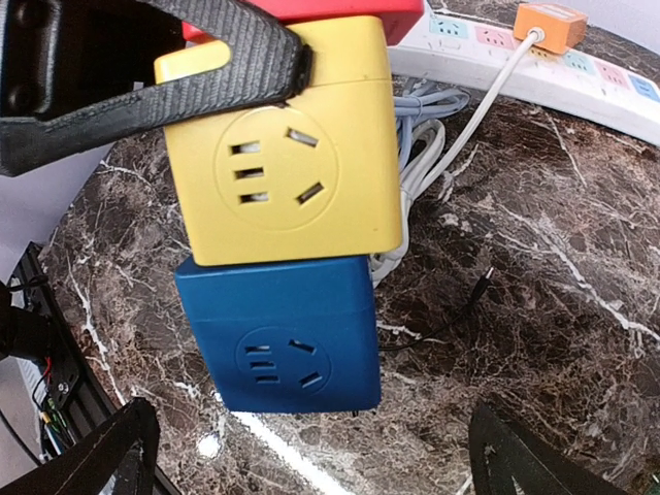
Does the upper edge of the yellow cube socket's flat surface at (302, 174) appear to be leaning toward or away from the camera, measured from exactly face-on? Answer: Toward.
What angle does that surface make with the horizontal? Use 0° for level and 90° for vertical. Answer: 48 deg.
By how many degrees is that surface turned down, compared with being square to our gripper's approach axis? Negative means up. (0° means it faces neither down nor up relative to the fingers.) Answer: -2
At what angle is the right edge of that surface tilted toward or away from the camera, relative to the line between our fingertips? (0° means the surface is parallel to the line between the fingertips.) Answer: Toward by 4 deg.
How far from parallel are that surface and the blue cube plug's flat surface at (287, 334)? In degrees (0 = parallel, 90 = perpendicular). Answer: 1 deg.
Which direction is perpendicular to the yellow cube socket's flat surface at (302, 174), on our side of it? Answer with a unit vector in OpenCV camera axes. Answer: (-0.05, 0.40, -0.91)
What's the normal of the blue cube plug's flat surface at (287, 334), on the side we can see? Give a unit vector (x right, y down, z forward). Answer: (-0.06, 0.38, -0.92)
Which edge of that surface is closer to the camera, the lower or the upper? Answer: Upper.
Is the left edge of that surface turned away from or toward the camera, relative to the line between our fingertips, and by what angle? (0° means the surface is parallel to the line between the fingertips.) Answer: Away by 4 deg.
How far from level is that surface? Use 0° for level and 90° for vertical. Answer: 47 deg.
